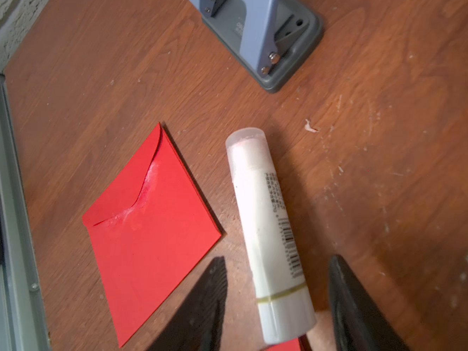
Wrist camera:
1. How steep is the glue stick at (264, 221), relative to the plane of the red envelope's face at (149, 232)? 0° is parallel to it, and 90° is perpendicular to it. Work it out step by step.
Ends: lower (292, 339); upper (243, 128)
Axis, upper to lower (right, down, forward): (0.22, 0.94, -0.25)
Other normal: (-0.57, -0.10, -0.81)
Result: 1 deg.
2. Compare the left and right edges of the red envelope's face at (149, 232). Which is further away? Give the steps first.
Normal (right, down, forward): (-0.57, -0.10, -0.81)
Result: Left.
